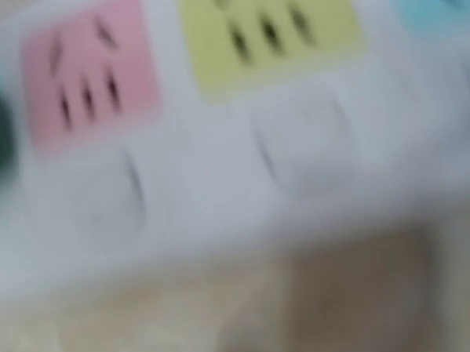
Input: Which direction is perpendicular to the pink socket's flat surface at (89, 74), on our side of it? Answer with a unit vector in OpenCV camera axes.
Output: x=-0.20, y=-0.07, z=-0.98
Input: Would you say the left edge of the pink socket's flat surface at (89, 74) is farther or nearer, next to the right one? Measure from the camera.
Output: Farther.
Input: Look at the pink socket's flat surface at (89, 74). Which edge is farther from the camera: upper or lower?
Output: Upper.
